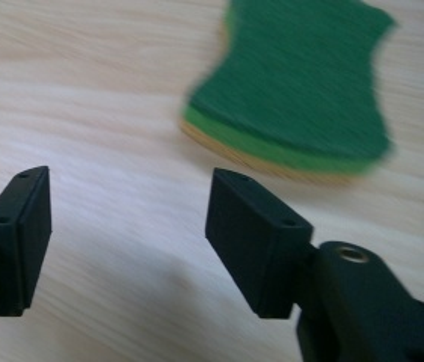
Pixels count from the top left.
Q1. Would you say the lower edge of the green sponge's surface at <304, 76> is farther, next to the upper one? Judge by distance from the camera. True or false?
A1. false

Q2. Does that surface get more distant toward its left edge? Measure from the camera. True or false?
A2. false

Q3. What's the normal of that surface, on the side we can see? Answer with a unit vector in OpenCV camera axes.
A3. x=0.25, y=-0.46, z=-0.85

